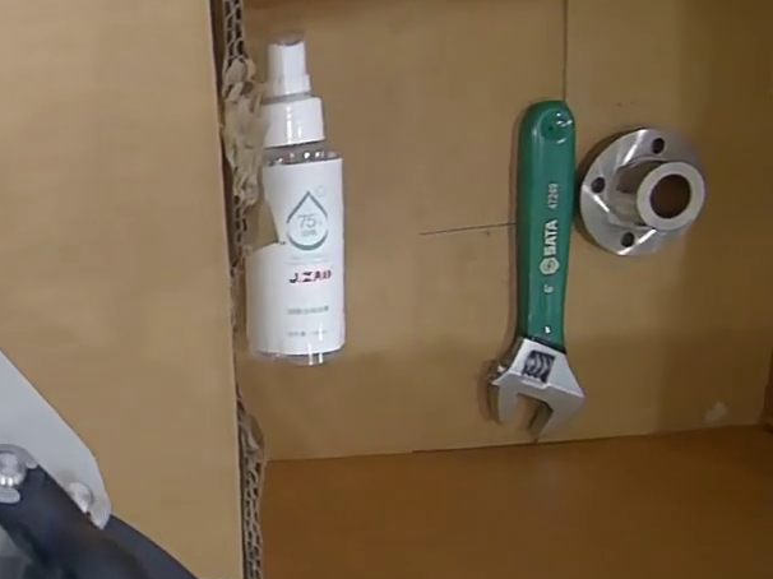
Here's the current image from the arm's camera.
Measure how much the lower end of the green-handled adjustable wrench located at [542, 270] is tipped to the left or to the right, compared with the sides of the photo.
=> to the left by 1 deg
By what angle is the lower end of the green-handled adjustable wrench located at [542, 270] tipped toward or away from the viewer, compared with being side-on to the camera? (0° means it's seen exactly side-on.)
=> away from the viewer by 12 deg
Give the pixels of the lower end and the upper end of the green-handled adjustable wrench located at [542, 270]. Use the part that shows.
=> [535, 436] and [542, 102]
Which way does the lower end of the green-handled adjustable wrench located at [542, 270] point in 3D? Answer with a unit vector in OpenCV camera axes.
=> [0.03, 0.97, 0.22]
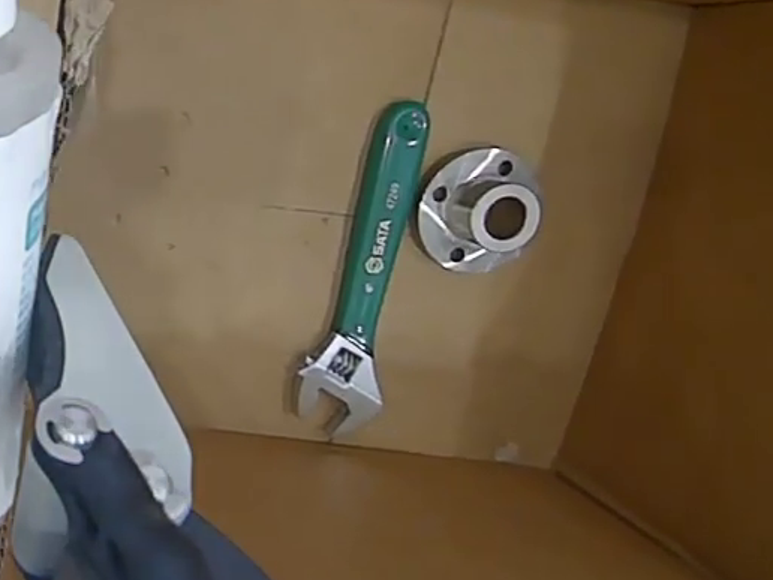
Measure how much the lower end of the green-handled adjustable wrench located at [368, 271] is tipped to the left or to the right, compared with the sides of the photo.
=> to the left by 13 deg
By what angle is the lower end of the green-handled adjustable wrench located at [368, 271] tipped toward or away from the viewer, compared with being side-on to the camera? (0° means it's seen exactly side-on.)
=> away from the viewer by 7 deg
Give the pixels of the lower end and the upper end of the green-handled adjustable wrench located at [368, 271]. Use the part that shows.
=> [327, 435] and [407, 100]
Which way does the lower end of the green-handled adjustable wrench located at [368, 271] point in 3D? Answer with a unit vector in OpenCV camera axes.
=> [-0.22, 0.97, 0.13]
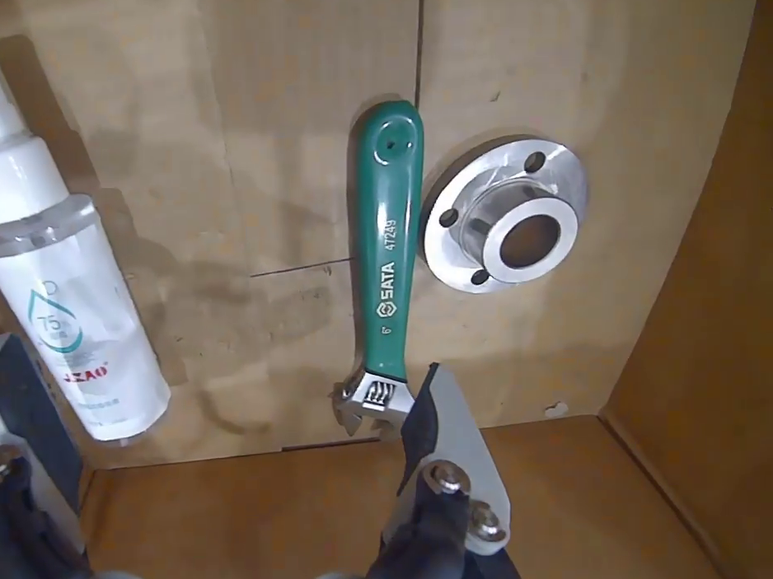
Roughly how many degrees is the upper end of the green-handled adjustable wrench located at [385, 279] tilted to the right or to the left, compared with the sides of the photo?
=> to the right by 3 deg
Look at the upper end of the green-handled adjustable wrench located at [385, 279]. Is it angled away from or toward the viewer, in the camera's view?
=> toward the viewer
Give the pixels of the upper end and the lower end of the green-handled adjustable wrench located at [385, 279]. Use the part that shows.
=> [393, 101] and [375, 437]
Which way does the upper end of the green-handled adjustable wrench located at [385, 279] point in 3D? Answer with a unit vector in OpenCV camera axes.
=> [0.03, -0.87, -0.50]
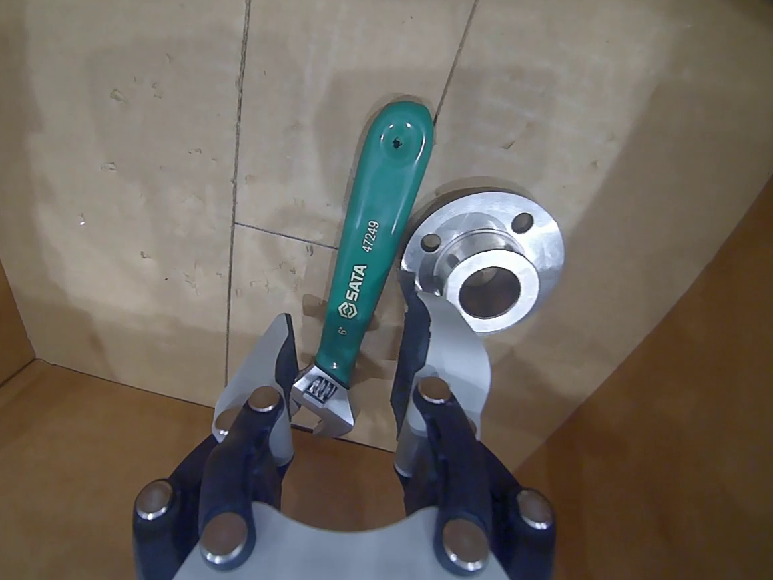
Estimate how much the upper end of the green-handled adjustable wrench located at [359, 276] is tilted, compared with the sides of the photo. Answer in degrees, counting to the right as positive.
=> 17
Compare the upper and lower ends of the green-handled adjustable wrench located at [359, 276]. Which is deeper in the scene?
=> the lower end
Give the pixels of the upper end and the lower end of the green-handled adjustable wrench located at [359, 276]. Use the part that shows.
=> [410, 100] and [311, 432]
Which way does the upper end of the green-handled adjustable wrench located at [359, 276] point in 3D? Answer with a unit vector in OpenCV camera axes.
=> [0.30, -0.84, -0.44]
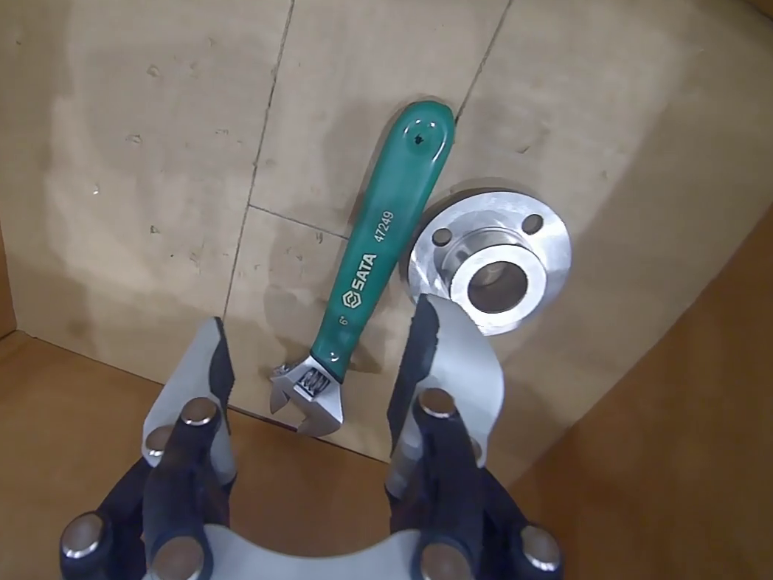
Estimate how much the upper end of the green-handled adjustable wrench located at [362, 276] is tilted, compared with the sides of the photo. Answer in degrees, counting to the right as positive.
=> 24
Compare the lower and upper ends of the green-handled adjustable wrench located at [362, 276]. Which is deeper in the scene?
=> the lower end
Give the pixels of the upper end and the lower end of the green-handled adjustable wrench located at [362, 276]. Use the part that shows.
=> [437, 101] and [293, 429]
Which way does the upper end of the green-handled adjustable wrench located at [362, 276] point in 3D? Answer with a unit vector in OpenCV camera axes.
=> [0.41, -0.85, -0.33]
